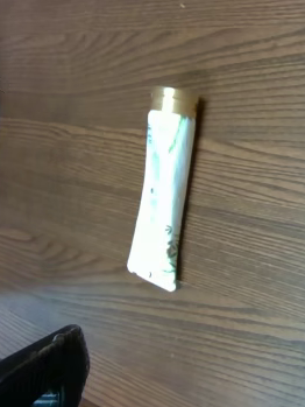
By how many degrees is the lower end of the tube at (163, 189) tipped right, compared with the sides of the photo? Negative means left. -8
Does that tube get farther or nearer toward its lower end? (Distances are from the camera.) farther
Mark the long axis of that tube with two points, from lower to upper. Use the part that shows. (150, 289) and (178, 89)
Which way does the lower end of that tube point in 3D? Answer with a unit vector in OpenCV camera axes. x=-0.13, y=0.97, z=0.22
